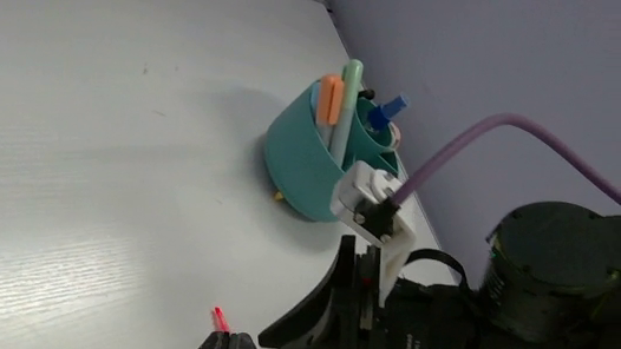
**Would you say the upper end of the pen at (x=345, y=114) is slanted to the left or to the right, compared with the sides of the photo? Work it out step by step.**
Ends: upper (x=358, y=59); lower (x=334, y=165)
Result: right

